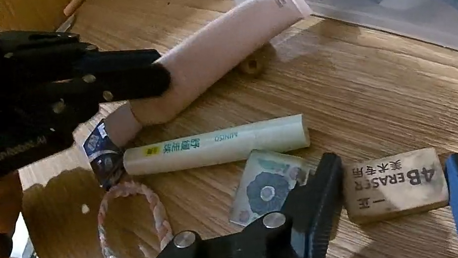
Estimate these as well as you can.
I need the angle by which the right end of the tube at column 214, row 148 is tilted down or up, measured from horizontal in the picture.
Up by 12°.
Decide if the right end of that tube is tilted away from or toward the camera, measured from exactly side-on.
Toward.
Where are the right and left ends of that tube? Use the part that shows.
column 306, row 128 and column 124, row 165
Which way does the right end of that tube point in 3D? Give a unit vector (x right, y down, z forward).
(0.91, -0.20, -0.36)
